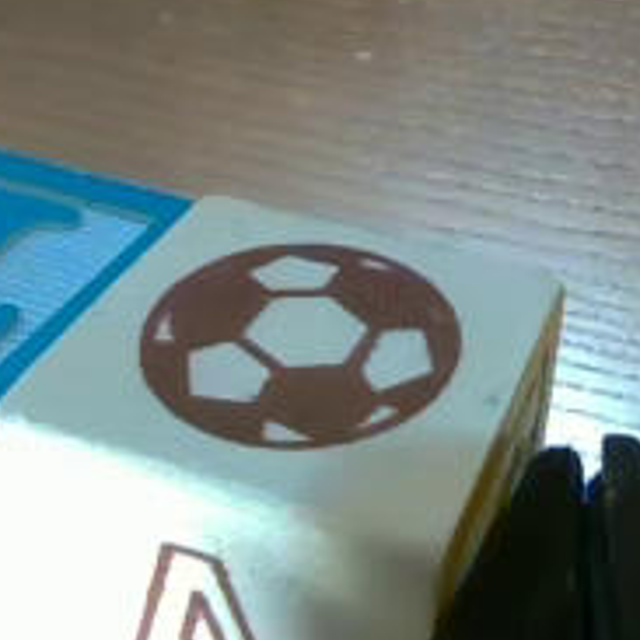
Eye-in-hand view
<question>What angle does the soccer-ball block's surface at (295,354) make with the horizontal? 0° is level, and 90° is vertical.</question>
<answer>66 degrees</answer>
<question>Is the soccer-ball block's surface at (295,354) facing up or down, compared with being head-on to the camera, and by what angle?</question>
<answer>49 degrees up</answer>
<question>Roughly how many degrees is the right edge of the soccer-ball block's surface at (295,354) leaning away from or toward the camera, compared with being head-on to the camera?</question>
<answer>1 degree toward the camera</answer>
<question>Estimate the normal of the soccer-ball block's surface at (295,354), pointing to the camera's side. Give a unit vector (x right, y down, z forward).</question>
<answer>[0.00, -0.78, -0.63]</answer>
